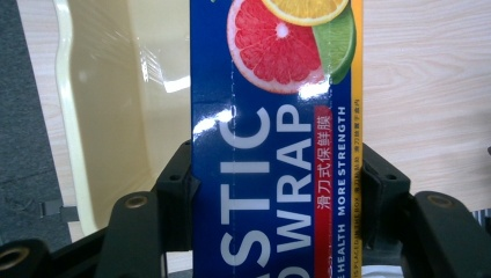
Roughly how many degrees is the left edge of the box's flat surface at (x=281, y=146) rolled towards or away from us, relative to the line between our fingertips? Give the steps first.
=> Normal (right, down, forward): x=0.02, y=0.01, z=-1.00
Line between the fingertips: x=1.00, y=0.00, z=0.00
Result: Towards by 1°
